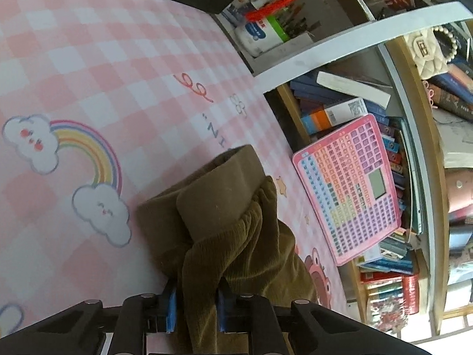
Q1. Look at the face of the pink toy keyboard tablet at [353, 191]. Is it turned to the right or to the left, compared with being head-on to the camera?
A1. right

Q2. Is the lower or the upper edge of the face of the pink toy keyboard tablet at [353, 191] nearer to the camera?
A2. upper

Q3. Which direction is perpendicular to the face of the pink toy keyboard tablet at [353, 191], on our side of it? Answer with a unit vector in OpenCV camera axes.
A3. x=0.11, y=0.28, z=-0.95

